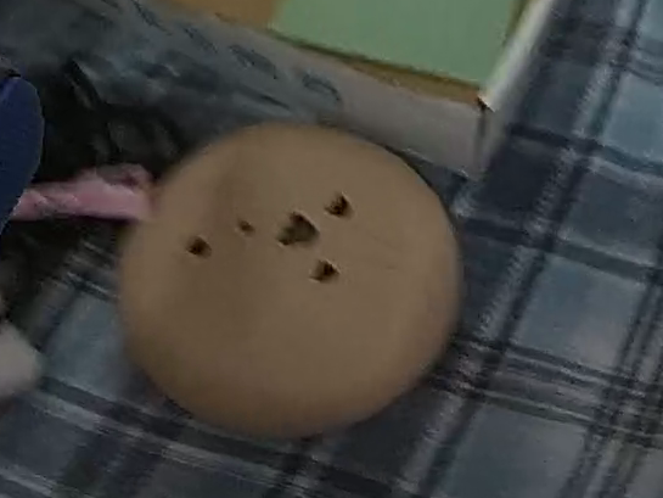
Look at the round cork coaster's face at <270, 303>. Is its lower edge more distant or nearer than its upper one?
nearer
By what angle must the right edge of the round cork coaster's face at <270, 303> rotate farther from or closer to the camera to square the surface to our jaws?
turn it farther from the camera by 5°
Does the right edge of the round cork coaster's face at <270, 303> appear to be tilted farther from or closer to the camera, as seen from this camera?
closer to the camera
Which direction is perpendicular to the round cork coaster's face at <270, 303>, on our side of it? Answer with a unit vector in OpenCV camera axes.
[-0.10, -0.34, -0.93]
